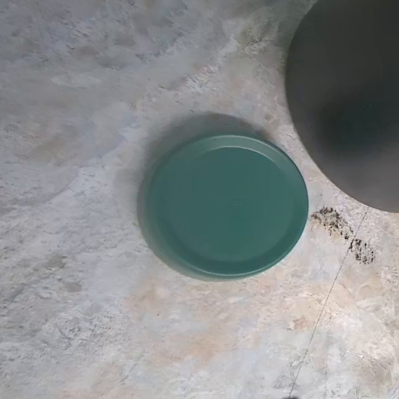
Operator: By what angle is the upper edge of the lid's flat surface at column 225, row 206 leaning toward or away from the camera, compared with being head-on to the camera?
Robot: Away from the camera by 4 degrees
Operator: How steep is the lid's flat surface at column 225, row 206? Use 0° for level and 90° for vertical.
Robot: 1 degree
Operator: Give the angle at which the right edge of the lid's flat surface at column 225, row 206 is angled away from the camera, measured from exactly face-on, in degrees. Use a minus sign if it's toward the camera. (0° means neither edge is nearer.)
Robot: 12
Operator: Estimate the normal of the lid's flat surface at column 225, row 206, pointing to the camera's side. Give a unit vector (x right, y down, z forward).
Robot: (0.16, -0.08, -0.98)
